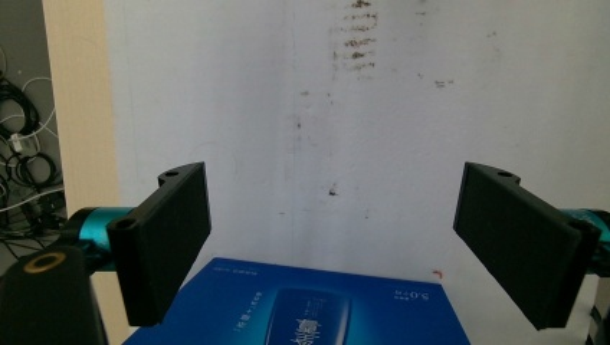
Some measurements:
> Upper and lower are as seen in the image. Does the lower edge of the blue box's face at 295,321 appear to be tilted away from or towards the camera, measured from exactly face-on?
Towards.
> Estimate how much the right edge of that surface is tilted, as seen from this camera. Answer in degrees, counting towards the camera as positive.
-3
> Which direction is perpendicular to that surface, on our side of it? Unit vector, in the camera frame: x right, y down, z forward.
[0.04, -0.98, -0.18]
